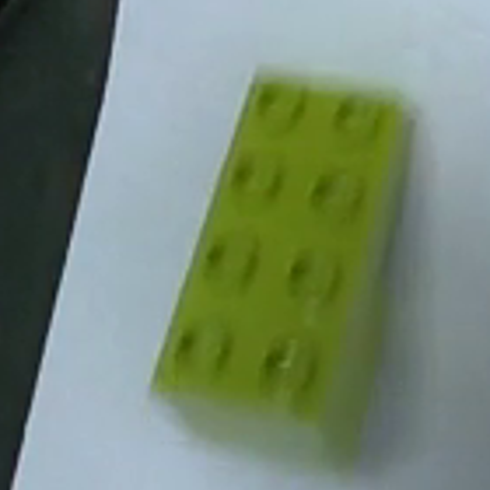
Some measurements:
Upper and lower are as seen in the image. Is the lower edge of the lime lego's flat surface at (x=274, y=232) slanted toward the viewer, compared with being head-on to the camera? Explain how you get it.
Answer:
Normal (right, down, forward): [-0.20, -0.32, -0.92]
Result: yep
